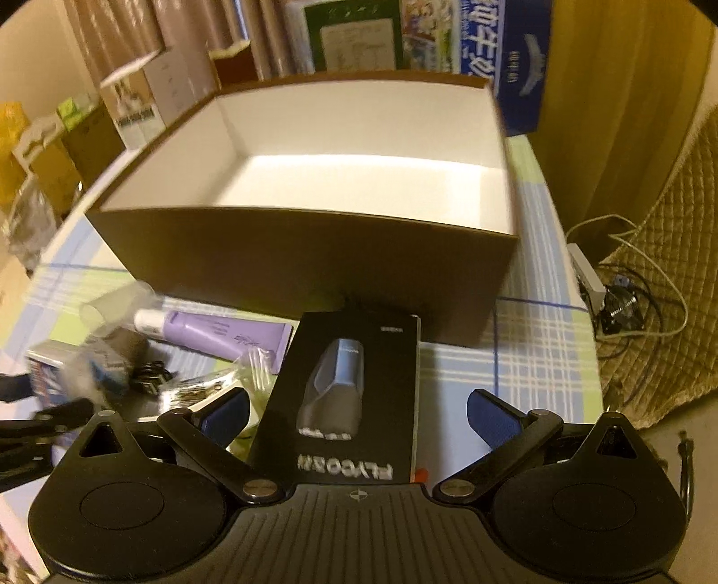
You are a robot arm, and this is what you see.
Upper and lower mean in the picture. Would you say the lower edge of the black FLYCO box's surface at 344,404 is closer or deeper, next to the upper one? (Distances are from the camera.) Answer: Closer.
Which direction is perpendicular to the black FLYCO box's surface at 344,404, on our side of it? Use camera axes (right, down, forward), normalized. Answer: x=-0.07, y=-0.80, z=-0.59
